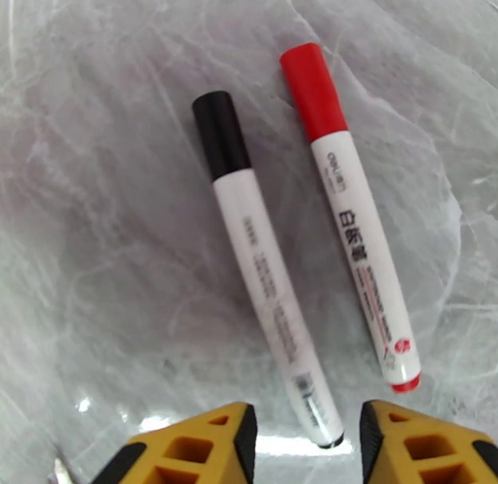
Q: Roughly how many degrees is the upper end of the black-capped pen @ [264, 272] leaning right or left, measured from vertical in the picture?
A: 19° left
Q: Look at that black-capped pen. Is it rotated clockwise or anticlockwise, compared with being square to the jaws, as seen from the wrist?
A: Anticlockwise
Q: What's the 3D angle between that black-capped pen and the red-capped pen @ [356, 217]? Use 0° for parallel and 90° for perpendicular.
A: 1°
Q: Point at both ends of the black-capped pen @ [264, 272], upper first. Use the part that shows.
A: [209, 92] and [331, 447]
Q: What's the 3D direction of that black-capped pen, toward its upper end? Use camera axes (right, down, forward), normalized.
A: (-0.32, -0.95, -0.02)
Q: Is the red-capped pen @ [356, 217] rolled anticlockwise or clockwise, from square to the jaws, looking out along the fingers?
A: Anticlockwise
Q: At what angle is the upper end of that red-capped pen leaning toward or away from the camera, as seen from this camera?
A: 4° toward
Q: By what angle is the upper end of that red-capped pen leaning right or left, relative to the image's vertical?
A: 18° left
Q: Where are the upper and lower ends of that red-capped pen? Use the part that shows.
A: [294, 47] and [407, 392]
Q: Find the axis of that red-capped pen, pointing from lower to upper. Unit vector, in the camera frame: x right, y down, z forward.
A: (-0.33, -0.94, -0.02)
